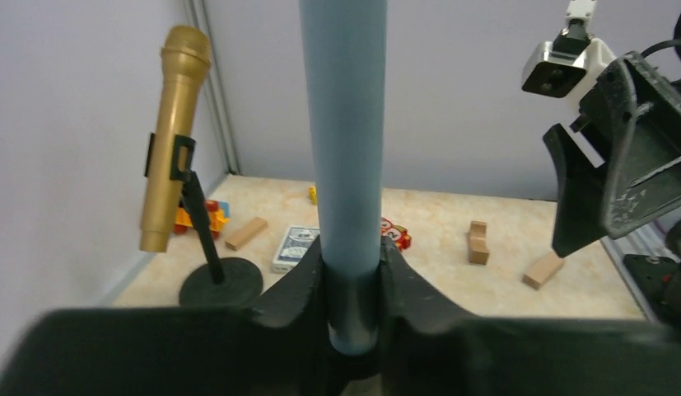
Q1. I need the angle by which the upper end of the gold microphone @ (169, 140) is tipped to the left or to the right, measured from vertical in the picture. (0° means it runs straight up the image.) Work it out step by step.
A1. Ends: upper (189, 26); lower (149, 251)
Result: 10° to the right

